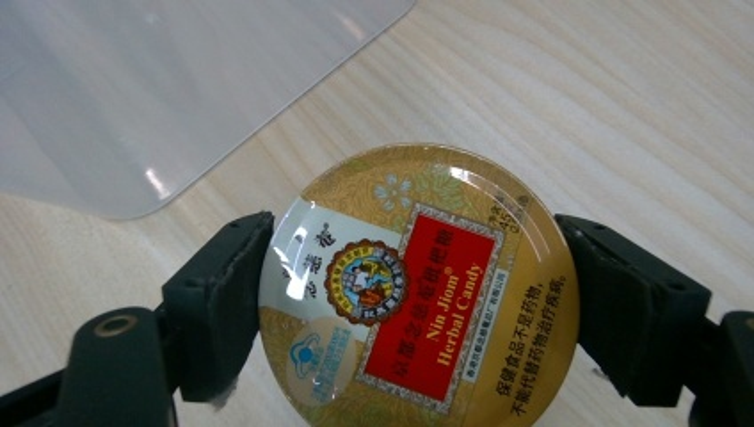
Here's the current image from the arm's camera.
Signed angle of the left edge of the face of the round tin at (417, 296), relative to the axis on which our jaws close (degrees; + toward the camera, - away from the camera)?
-2
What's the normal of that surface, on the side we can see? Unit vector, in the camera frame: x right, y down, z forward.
(-0.03, -0.11, -0.99)
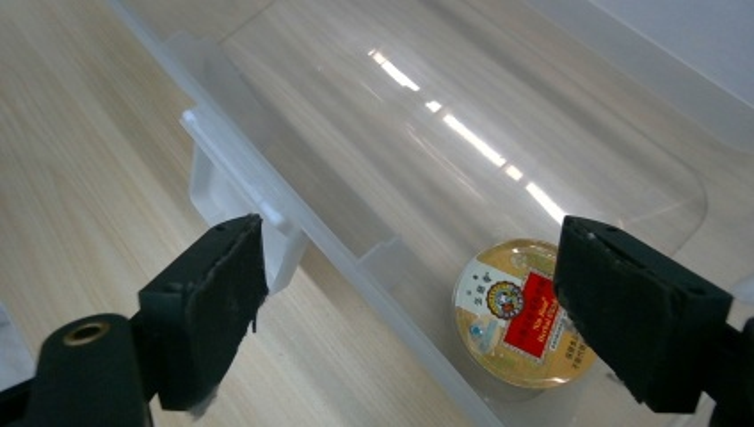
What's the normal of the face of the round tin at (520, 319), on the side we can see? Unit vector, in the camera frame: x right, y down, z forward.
(-0.10, -0.31, -0.95)
